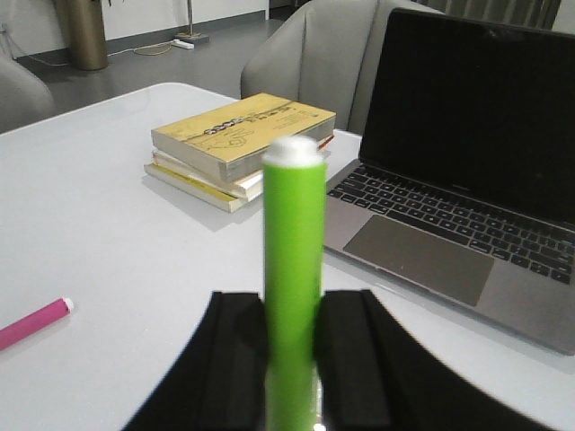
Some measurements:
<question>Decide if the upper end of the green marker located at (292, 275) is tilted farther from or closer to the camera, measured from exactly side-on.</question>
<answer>Closer.</answer>
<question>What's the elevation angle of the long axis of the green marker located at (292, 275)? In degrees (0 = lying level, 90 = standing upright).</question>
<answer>76 deg.</answer>
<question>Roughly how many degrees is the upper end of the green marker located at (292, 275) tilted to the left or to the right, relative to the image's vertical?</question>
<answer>1 deg right.</answer>
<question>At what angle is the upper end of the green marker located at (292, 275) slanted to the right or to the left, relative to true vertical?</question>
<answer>2 deg left.</answer>
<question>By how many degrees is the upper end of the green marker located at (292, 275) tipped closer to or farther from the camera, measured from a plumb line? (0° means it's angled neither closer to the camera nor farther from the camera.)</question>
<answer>14 deg farther.</answer>
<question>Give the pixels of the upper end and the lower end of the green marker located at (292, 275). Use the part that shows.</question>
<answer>(294, 136) and (291, 430)</answer>
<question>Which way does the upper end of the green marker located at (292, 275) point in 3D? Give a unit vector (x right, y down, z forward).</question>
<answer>(0.01, -0.94, -0.35)</answer>
